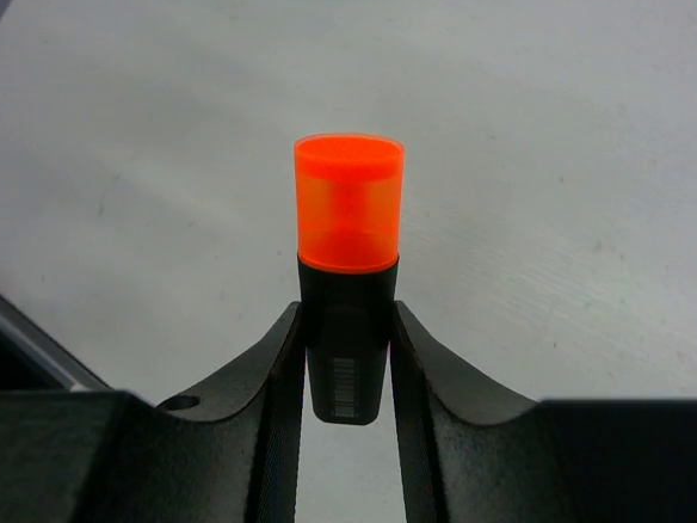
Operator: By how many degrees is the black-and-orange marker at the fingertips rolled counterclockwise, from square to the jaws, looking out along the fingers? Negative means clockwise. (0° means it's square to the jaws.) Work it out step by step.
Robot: Ends: upper x=346, y=134; lower x=347, y=424
Axis, lower to upper (right, down, forward): (0.00, -0.86, -0.51)
Fingers: (0.01, -0.79, 0.61)
Result: 0
